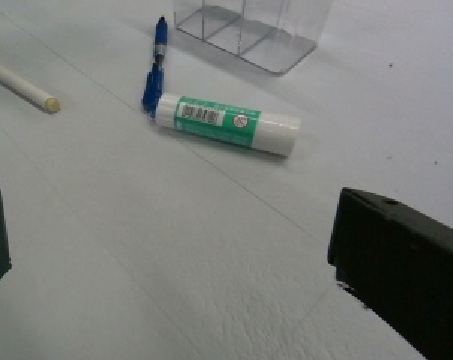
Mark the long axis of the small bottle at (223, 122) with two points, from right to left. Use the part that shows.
(296, 138) and (156, 108)
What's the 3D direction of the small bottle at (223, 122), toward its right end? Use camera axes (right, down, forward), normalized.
(0.96, 0.27, -0.10)
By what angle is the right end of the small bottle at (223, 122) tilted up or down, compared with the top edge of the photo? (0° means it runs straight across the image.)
down by 12°
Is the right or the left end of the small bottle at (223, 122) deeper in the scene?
left
